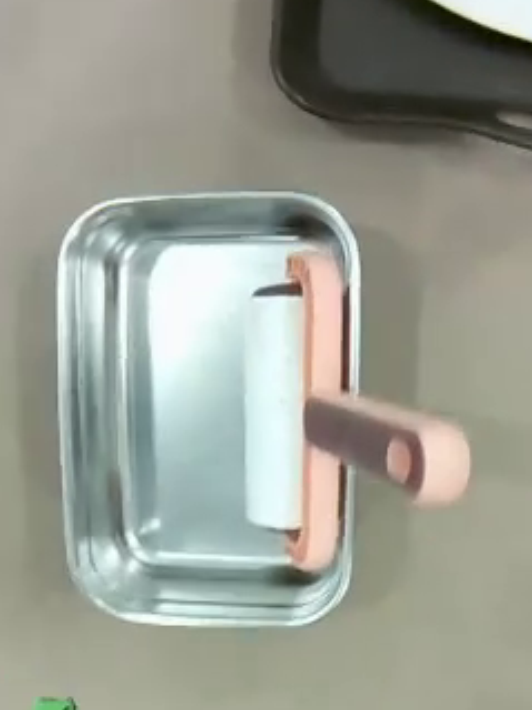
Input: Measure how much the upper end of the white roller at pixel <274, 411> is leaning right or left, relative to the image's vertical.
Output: 1° left
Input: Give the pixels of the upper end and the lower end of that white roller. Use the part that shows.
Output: <273, 294> and <276, 528>
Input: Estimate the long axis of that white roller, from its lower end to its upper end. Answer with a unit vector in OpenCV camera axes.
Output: x=-0.01, y=-1.00, z=-0.04
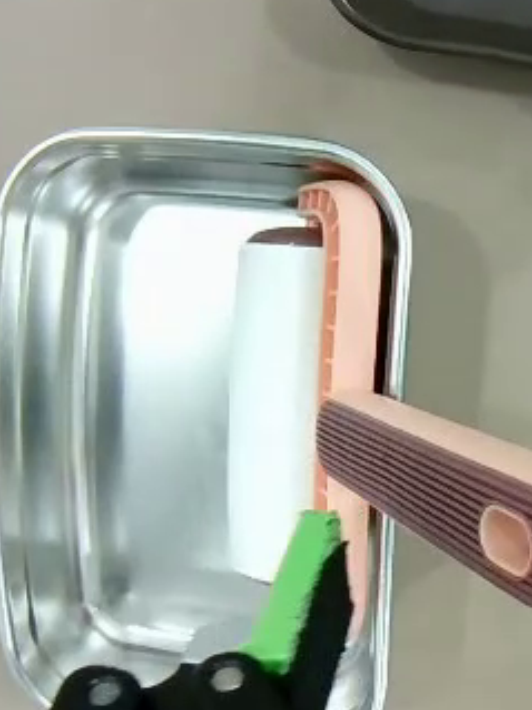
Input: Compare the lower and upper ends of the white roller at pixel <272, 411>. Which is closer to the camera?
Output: The upper end
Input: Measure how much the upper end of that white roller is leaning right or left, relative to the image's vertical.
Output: 4° right
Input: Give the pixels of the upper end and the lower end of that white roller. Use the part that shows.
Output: <289, 244> and <265, 579>
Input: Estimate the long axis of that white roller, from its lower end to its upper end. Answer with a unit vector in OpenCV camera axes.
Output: x=0.09, y=-0.99, z=-0.10
